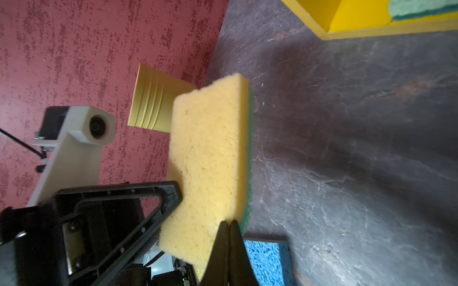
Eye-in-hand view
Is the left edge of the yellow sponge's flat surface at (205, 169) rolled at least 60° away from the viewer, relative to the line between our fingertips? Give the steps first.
Normal (right, down, forward): (-0.58, -0.18, -0.80)
Line between the fingertips: (1.00, 0.00, 0.03)
Result: no

